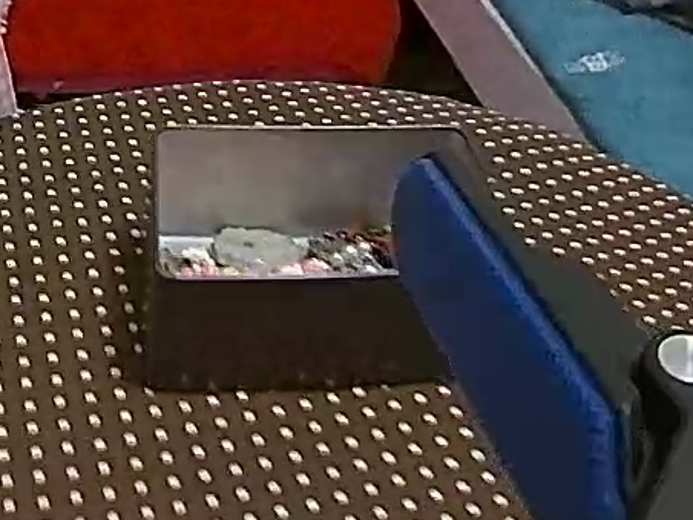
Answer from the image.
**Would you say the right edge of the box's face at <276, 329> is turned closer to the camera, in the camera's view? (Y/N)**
N

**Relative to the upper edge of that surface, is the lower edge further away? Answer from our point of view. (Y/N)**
Y

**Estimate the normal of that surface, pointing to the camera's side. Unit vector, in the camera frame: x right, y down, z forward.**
x=0.18, y=0.69, z=-0.70

